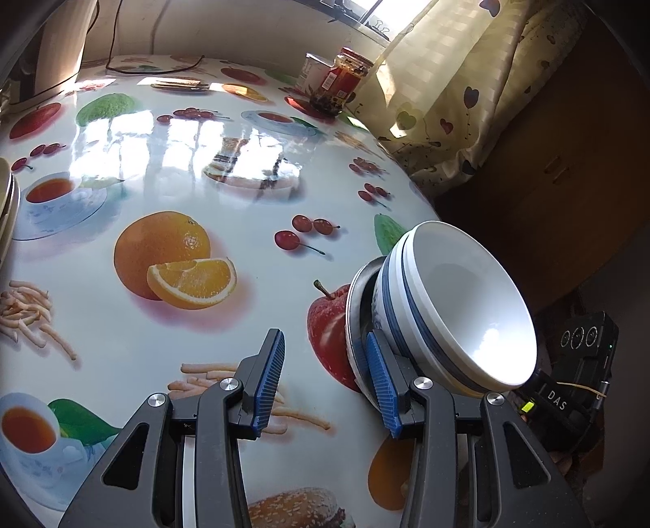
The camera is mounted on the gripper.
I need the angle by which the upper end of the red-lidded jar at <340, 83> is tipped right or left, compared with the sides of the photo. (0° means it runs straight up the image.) Right by 33°.
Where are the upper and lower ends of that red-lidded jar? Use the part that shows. <359, 54> and <322, 112>
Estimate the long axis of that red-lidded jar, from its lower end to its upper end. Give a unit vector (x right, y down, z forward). x=0.46, y=-0.55, z=-0.70
